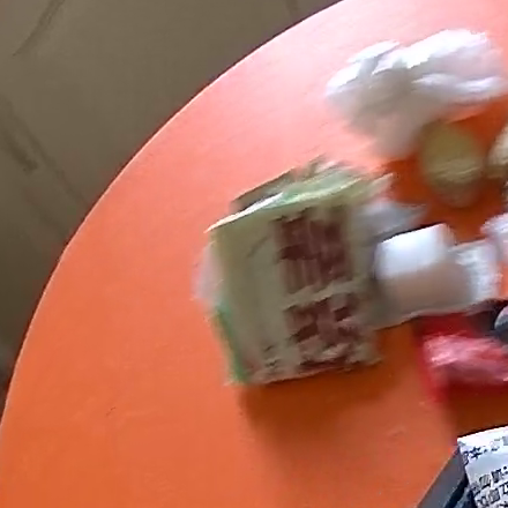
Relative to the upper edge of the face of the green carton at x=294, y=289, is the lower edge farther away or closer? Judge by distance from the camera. Farther away.
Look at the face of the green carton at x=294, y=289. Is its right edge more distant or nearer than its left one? Nearer.
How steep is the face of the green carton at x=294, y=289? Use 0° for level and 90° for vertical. 55°.
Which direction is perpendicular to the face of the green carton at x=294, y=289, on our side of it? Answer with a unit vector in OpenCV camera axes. x=-0.28, y=0.31, z=-0.91
